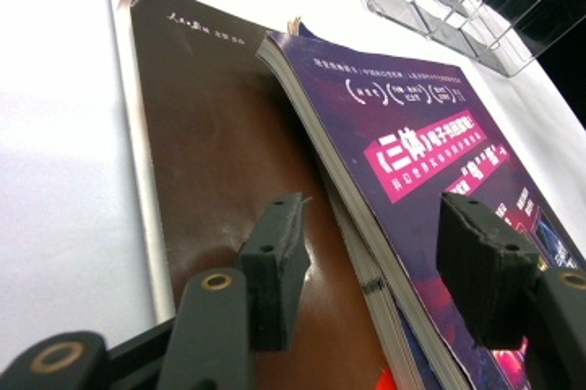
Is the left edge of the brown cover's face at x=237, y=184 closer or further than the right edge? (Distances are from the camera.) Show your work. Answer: Normal (right, down, forward): [0.49, -0.48, -0.73]
Result: closer
